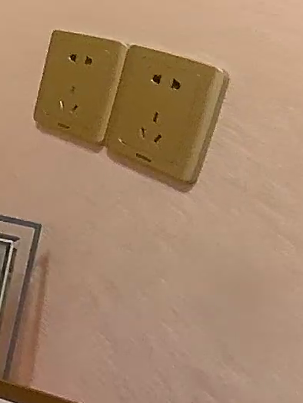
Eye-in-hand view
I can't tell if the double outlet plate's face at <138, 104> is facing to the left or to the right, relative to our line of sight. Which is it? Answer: To the left.
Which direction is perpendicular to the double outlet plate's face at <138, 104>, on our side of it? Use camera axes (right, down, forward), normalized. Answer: x=-0.62, y=-0.05, z=-0.79
